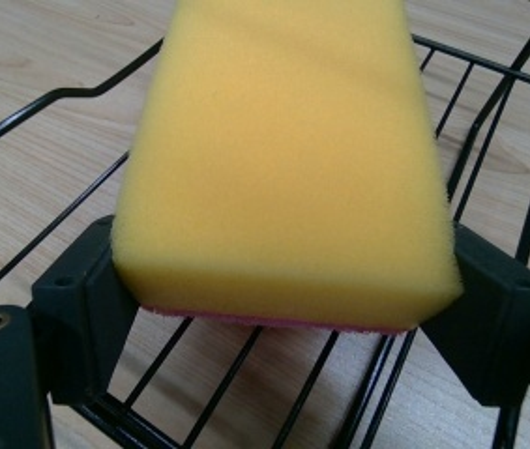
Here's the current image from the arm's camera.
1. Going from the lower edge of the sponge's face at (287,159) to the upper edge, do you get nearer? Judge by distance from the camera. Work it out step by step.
Normal (right, down, forward): x=0.09, y=-0.44, z=-0.89
Result: no
